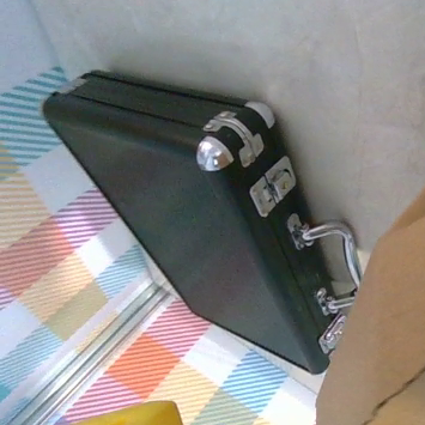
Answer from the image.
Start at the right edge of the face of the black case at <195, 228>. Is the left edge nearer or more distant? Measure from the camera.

More distant.

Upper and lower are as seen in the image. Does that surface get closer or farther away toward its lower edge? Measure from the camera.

Farther away.

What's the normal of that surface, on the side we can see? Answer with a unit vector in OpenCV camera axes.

x=-0.65, y=0.65, z=-0.39

